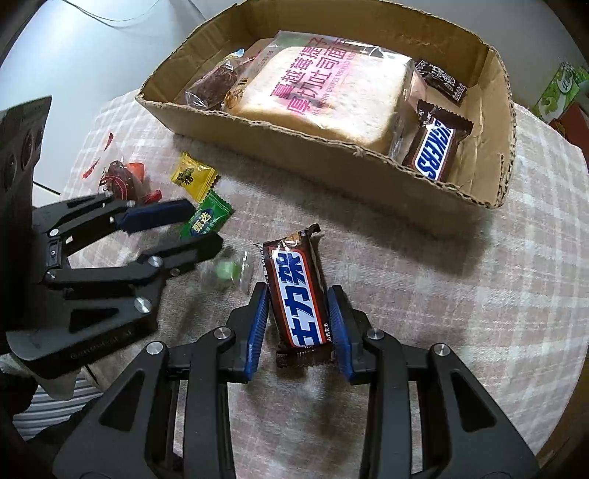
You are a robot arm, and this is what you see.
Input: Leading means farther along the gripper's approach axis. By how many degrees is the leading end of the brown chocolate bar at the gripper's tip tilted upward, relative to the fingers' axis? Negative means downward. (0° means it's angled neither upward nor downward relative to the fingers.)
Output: 58
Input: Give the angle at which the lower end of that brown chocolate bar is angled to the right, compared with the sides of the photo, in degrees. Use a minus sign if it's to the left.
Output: 12
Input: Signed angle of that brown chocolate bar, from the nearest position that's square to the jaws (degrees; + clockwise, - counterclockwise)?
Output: -14
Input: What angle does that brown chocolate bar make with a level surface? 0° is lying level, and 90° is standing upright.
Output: 0°
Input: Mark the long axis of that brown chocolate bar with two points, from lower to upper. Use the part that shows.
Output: (311, 365) and (282, 228)
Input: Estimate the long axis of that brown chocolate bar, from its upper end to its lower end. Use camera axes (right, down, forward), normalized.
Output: [0.20, 0.95, -0.26]
